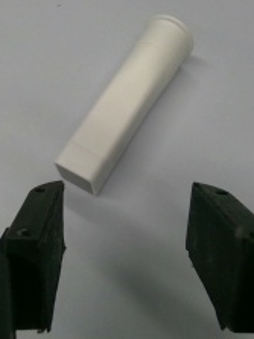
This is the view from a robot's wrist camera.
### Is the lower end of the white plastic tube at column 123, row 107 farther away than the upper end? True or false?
False.

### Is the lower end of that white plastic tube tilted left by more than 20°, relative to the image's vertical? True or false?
True.

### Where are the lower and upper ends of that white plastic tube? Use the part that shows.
column 73, row 184 and column 179, row 20

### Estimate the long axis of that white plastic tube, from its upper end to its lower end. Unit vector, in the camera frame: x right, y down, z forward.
(-0.49, 0.81, -0.33)

